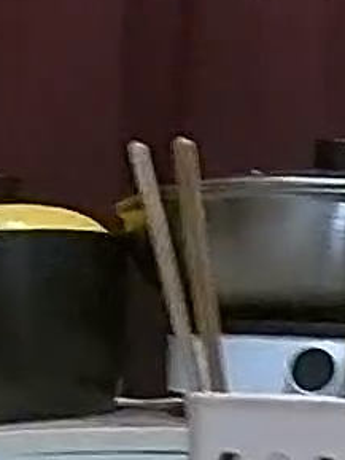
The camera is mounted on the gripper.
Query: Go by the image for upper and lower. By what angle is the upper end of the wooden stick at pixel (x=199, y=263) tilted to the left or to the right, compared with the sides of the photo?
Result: 7 degrees left
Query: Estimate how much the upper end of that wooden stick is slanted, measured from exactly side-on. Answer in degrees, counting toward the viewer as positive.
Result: 8
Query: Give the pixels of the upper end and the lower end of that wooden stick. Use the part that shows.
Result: (x=183, y=136) and (x=216, y=391)
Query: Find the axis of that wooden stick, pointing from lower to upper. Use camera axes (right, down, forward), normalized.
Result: x=-0.14, y=-0.99, z=-0.09
